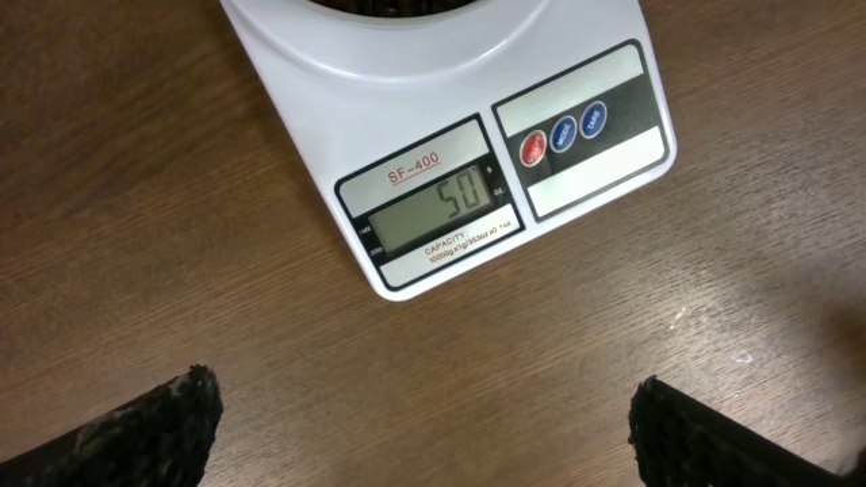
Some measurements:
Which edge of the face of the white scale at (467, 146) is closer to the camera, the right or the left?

Left.

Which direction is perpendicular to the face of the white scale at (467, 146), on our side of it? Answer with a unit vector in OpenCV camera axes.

[0.13, 0.27, -0.95]

